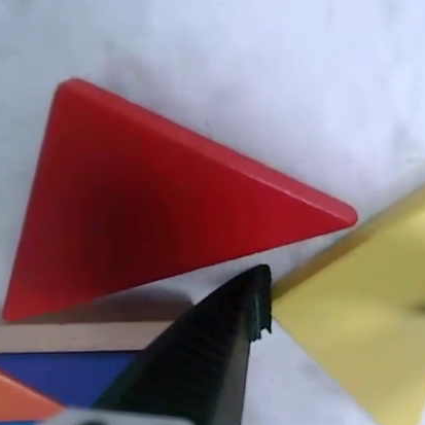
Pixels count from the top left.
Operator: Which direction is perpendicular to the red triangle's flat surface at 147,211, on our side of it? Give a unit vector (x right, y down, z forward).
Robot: x=-0.24, y=0.45, z=-0.86
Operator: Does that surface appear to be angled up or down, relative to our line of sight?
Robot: Down
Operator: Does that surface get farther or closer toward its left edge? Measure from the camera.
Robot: Farther
